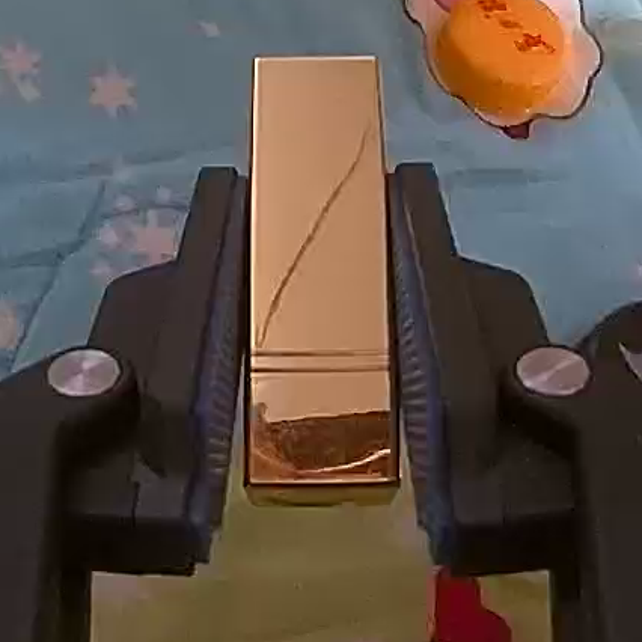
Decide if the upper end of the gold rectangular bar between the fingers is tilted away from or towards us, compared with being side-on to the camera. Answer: away
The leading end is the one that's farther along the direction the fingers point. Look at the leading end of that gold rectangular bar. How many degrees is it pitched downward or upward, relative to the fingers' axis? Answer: 33° up
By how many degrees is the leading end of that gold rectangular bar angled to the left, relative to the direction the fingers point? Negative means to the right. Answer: 0
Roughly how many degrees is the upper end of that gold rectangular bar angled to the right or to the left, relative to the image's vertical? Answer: 0°
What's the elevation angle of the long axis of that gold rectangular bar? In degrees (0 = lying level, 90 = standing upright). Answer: 3°
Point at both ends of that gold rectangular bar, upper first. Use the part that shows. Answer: x=317, y=56 and x=317, y=504
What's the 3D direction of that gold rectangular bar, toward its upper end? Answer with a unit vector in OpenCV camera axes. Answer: x=0.00, y=-0.95, z=0.32
